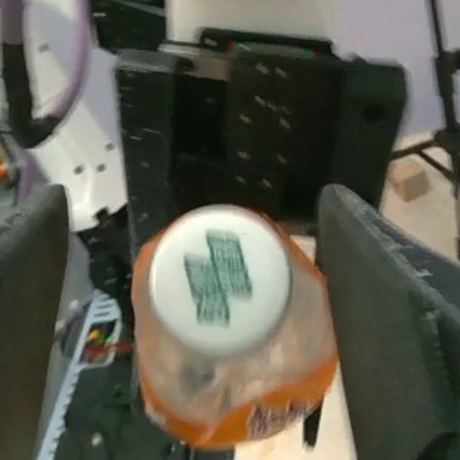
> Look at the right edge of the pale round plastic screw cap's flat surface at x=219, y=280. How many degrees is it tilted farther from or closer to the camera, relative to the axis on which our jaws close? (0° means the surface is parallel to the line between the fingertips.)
7 degrees closer to the camera
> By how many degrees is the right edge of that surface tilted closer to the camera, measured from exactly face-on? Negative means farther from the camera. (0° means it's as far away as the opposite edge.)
6
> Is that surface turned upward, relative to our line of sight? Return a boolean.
True
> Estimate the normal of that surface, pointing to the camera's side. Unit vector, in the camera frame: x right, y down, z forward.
x=-0.09, y=-0.30, z=-0.95
